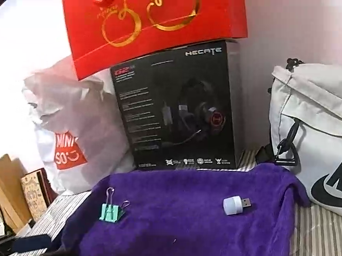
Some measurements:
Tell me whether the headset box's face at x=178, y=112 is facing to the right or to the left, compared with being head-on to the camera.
Left

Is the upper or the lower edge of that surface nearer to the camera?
Upper

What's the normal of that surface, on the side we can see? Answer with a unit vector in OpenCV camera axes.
[-0.39, 0.35, -0.85]

